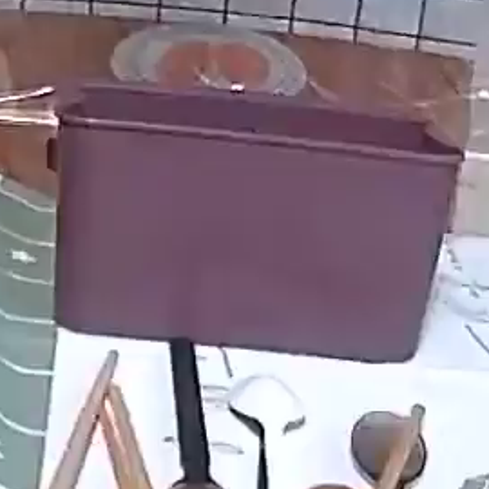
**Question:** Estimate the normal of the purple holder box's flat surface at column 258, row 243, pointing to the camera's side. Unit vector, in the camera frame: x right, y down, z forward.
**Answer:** (0.06, 0.38, -0.92)

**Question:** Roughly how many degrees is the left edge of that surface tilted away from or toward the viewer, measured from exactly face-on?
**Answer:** 4 degrees toward the viewer.

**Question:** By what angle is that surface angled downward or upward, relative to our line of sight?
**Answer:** 22 degrees downward.

